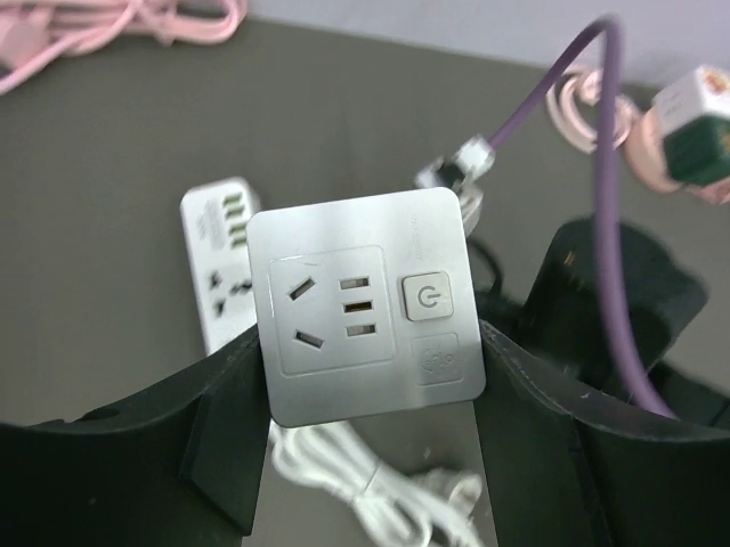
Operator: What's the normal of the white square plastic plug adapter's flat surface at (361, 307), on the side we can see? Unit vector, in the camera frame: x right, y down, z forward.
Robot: x=0.01, y=-0.09, z=-1.00
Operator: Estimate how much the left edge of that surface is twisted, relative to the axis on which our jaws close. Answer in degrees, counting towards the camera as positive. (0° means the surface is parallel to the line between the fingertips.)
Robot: 3
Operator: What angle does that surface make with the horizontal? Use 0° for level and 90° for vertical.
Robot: 20 deg.
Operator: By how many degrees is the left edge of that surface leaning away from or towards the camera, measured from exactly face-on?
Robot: 0 deg.
